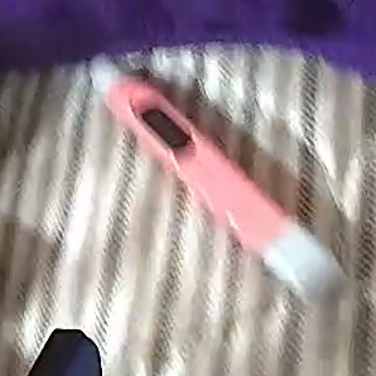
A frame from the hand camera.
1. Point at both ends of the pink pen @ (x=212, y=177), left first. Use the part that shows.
(x=94, y=62) and (x=332, y=291)
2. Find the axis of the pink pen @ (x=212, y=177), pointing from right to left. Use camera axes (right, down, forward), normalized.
x=-0.62, y=-0.61, z=0.49
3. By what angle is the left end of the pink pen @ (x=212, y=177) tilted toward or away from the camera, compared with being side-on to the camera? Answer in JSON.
{"direction": "away", "degrees": 30}
